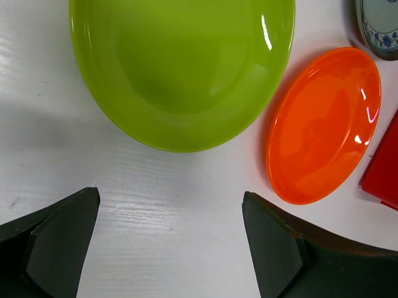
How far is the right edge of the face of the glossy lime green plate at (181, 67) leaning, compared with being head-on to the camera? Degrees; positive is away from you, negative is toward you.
26
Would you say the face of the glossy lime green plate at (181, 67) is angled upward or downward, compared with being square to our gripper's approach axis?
up
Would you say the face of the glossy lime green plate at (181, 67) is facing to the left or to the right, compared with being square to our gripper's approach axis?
right
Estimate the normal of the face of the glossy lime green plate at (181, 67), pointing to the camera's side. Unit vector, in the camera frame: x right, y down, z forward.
(0.49, 0.30, -0.82)
